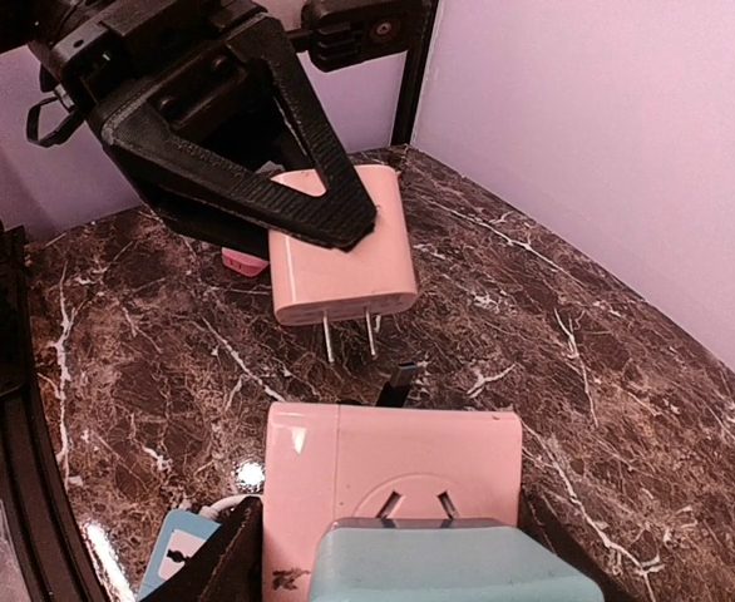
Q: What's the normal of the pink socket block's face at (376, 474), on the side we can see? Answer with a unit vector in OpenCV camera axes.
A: [0.09, -0.29, -0.95]
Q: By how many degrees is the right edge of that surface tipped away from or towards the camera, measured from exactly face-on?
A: Away by 6°
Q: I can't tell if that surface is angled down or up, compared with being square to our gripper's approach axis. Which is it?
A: Up
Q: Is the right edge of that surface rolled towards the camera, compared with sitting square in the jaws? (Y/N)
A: N
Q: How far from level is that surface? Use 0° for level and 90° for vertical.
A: 31°
